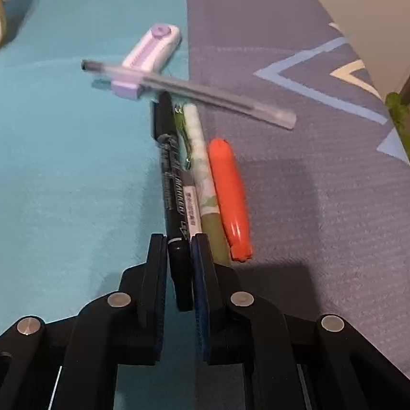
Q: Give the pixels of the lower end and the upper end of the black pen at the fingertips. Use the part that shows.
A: (186, 311) and (161, 91)
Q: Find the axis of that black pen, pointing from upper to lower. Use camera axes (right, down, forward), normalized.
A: [0.16, 0.84, -0.52]
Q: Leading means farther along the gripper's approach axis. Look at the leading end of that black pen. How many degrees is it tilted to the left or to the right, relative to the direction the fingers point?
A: 7 degrees to the left
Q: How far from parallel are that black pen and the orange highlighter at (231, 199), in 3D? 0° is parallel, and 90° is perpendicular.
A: 9 degrees
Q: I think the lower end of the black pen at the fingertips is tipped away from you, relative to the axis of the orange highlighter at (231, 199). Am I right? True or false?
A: false
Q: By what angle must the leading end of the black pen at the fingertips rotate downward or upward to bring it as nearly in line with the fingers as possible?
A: turn it 35 degrees downward
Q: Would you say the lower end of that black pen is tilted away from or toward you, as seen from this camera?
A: toward me
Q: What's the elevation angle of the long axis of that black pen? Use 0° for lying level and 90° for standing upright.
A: 7 degrees
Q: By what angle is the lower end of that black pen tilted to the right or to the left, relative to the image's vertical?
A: 6 degrees to the right
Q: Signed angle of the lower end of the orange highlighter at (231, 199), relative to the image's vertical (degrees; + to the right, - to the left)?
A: 11
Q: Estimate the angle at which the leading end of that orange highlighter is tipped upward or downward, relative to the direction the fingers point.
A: 44 degrees upward
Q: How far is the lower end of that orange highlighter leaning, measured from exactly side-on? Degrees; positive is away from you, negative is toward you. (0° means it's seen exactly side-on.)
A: -24
